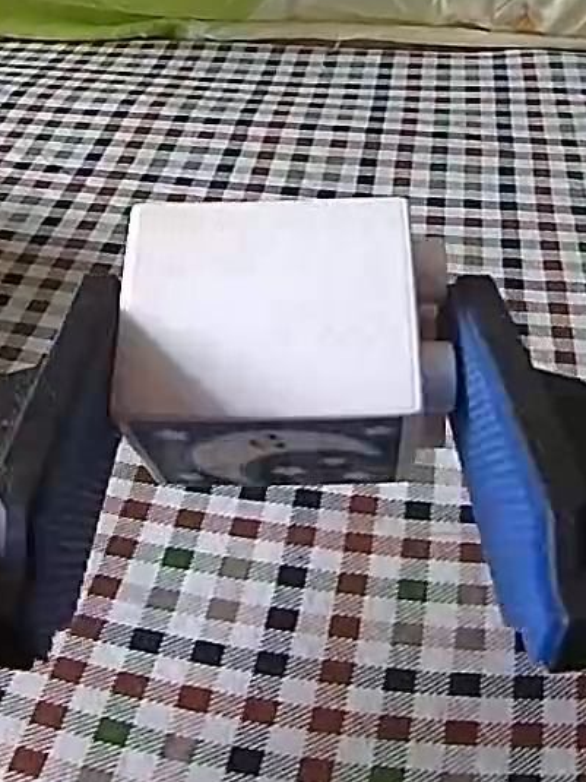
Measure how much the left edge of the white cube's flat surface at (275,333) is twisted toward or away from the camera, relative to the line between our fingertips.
away from the camera by 4°
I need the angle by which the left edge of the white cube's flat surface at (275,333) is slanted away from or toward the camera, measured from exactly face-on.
away from the camera by 4°
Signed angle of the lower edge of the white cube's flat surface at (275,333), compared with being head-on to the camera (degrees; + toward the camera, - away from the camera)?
23
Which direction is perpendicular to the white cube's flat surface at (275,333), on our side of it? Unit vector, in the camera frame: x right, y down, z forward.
(-0.05, -0.33, -0.94)
